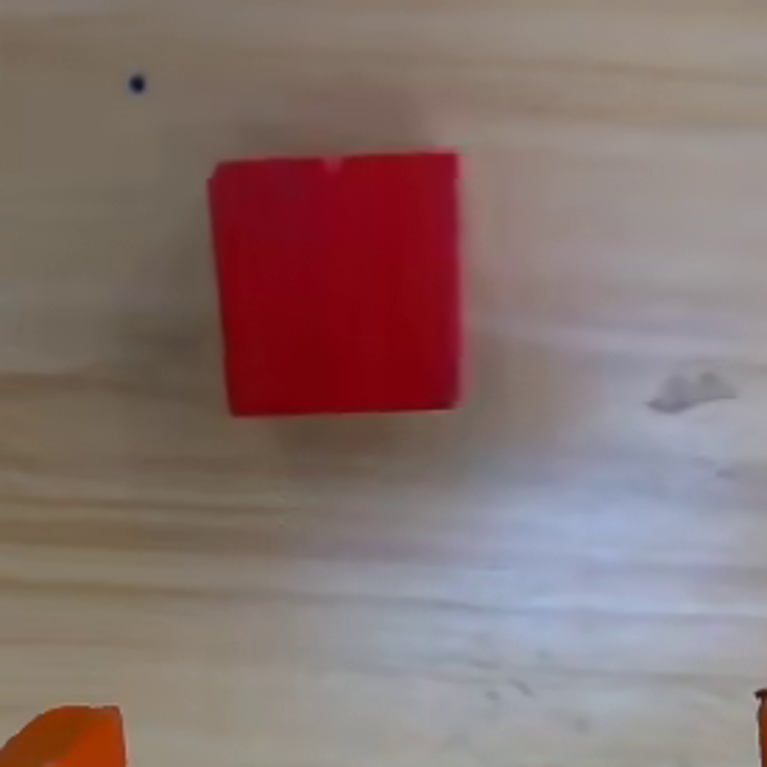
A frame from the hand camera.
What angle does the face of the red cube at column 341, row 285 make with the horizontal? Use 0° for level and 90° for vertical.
1 degree
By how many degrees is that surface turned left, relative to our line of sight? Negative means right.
2
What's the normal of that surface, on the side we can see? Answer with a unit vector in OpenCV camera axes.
[0.00, 0.17, -0.99]
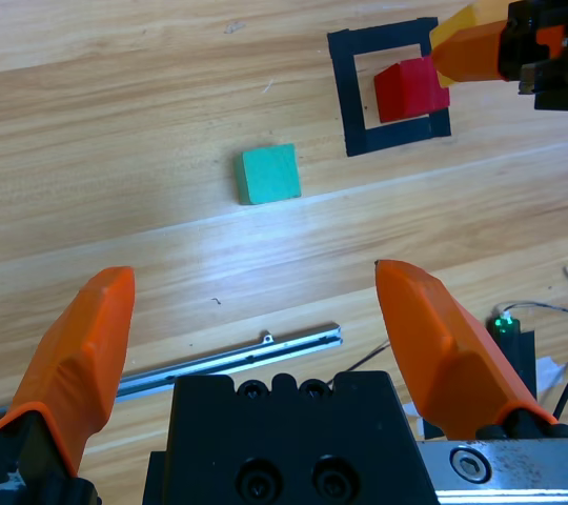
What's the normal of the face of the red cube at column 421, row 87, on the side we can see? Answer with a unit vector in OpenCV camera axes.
[0.29, 0.17, -0.94]
